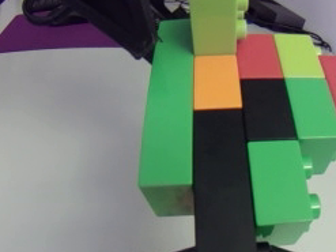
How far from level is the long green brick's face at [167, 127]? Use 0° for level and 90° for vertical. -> 27 degrees
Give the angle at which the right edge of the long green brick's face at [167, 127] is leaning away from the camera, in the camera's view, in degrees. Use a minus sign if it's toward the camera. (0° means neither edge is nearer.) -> -12
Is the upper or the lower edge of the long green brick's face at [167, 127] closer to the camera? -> the lower edge
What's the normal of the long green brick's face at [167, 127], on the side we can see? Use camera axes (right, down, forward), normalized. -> [-0.18, -0.53, -0.83]
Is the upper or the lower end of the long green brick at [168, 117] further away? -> the upper end
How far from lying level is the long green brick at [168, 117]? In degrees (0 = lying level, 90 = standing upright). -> 22 degrees
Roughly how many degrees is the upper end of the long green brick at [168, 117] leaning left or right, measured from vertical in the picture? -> right by 4 degrees
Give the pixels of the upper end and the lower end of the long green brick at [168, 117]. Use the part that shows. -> [177, 19] and [165, 215]
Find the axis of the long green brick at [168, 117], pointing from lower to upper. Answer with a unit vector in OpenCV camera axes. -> [0.04, -0.85, 0.53]
